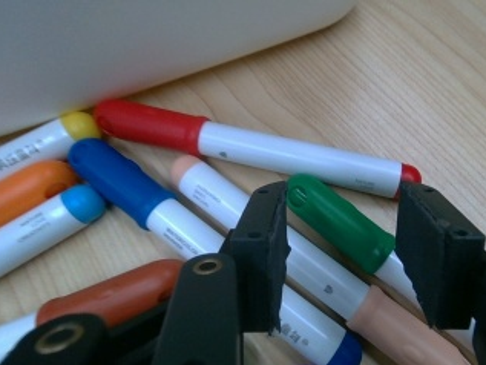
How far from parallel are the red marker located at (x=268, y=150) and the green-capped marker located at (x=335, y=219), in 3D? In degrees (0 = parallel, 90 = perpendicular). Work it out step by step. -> Ends: left (x=94, y=113); right (x=419, y=183)
Axis, right to left (right, down, forward): [-0.95, -0.21, 0.24]
Other ends: right (x=383, y=262); left (x=290, y=178)
Other axis, left to right: [0.66, 0.64, -0.38]
Result: 31 deg
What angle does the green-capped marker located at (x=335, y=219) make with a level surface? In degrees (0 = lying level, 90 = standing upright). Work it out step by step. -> Ends: right (x=383, y=262); left (x=290, y=178)
Axis, left to right (right, down, forward): [0.66, 0.64, -0.38]
Up: [-0.16, -0.34, -0.93]
Result: 2 deg
